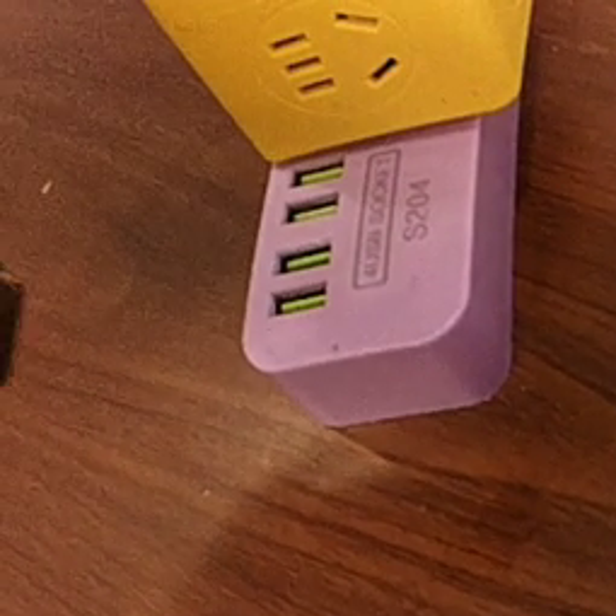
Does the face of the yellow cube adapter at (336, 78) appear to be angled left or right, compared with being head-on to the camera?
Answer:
Left
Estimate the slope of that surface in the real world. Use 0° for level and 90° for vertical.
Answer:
88 degrees
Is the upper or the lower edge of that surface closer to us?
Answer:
Upper
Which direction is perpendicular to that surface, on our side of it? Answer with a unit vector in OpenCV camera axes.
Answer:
x=-0.09, y=0.86, z=-0.50
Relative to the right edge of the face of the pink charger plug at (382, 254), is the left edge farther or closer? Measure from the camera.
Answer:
Farther
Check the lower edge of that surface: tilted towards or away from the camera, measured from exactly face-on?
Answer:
Towards
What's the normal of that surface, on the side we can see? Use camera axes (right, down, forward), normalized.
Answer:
x=-0.47, y=-0.44, z=-0.77
